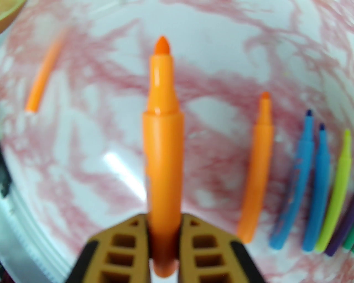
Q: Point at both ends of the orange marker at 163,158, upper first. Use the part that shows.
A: 161,36 and 165,277
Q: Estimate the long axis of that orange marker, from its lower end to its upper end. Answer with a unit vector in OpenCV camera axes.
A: x=0.00, y=-0.97, z=-0.22
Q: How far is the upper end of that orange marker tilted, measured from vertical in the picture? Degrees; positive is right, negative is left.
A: -1
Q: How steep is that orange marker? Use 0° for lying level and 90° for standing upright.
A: 12 degrees.
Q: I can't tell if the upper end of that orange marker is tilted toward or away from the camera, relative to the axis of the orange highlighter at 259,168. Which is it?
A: Toward.
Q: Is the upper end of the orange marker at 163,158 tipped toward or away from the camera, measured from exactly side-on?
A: Toward.
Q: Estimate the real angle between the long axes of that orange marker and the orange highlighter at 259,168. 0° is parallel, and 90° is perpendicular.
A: 14 degrees.
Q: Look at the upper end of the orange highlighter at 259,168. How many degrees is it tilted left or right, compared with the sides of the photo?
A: Right by 9 degrees.
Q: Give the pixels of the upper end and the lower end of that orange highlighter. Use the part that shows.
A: 265,92 and 240,242
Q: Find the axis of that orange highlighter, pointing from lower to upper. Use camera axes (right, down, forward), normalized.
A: x=0.12, y=-0.99, z=-0.02
